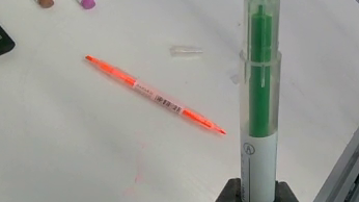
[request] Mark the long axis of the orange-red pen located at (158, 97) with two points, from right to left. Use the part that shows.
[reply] (225, 134) and (86, 56)
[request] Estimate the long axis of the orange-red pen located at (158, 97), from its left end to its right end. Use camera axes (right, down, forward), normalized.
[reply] (0.87, 0.49, 0.06)
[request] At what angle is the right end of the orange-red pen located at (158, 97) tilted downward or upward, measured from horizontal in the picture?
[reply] Downward by 29 deg.
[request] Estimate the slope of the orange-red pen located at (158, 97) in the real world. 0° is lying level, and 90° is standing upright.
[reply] 1 deg.
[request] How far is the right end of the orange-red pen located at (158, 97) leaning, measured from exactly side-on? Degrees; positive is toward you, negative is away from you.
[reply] -1
